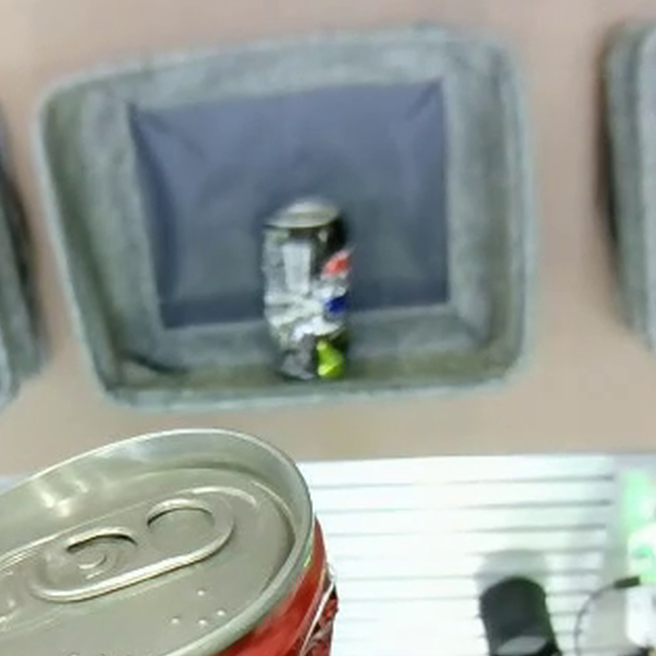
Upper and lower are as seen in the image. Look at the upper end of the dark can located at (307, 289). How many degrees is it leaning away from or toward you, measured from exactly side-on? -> toward by 23°
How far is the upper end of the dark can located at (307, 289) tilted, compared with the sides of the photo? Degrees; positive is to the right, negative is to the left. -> -2
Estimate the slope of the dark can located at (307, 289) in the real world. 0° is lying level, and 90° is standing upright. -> 6°
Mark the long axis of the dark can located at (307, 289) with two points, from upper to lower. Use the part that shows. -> (302, 200) and (310, 378)
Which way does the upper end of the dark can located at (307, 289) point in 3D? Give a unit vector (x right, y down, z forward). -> [-0.02, -0.90, -0.43]
